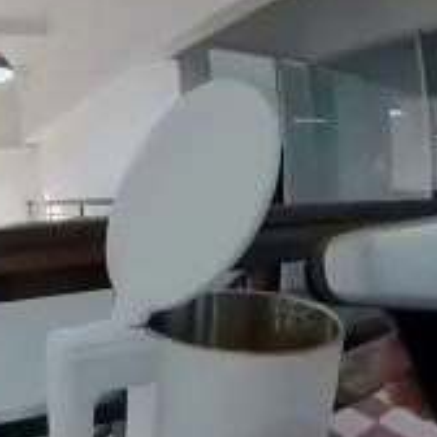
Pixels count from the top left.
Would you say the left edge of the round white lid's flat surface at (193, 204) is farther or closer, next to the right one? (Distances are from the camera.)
Farther
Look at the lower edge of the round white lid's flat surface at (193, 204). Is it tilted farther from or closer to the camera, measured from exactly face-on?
Closer
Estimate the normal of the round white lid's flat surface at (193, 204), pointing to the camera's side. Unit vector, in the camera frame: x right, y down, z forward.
[-0.67, -0.39, -0.63]
